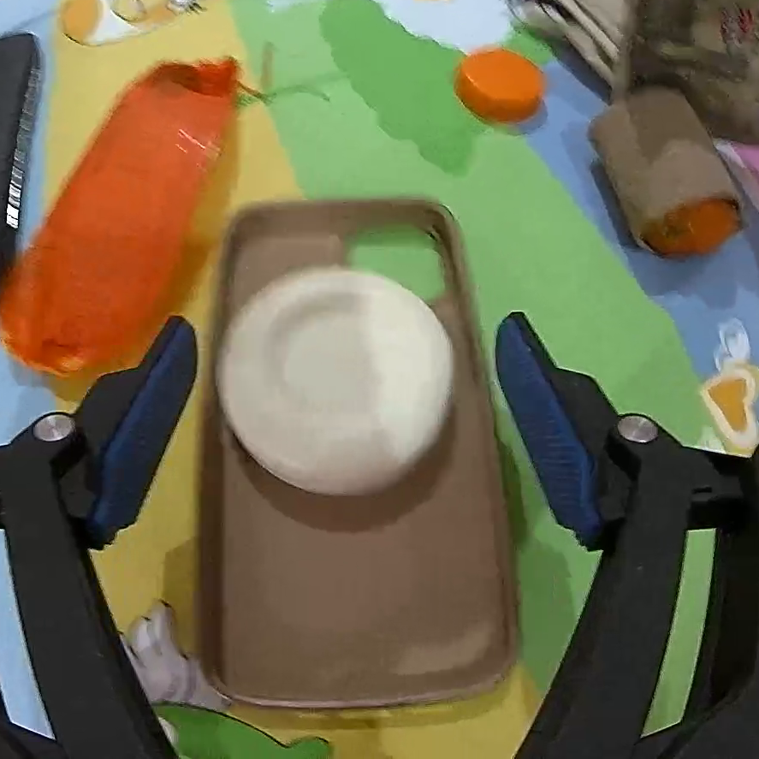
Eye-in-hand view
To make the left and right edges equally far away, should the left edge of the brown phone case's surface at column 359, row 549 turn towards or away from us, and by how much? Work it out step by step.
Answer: Normal (right, down, forward): x=0.04, y=-0.37, z=-0.93
Result: turn it away from us by 1°
